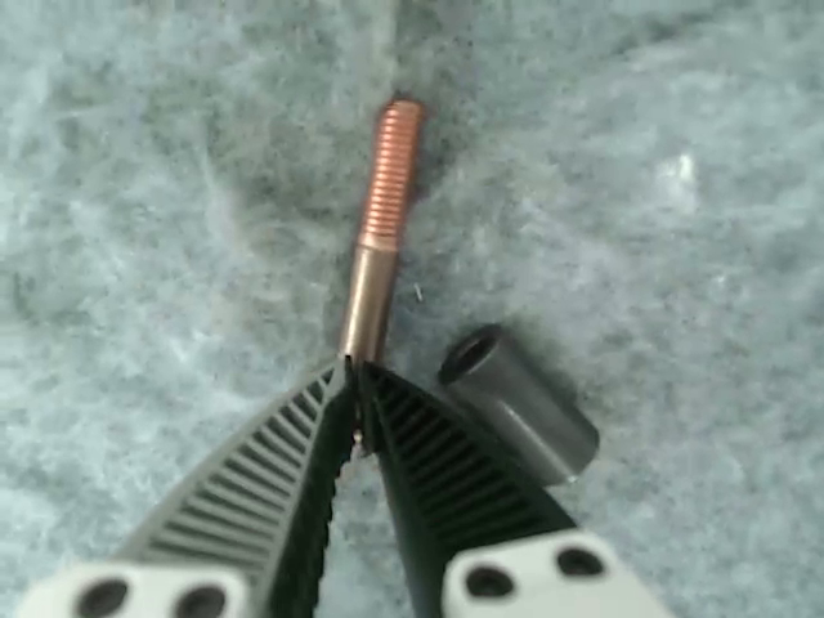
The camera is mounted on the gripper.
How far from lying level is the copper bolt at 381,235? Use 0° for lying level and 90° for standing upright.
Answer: 4°
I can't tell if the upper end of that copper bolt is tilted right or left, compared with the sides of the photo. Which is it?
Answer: Right
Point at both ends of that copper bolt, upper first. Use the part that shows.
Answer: 404,99 and 359,363
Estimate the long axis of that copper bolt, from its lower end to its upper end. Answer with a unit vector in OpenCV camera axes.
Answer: [0.18, -0.96, -0.20]
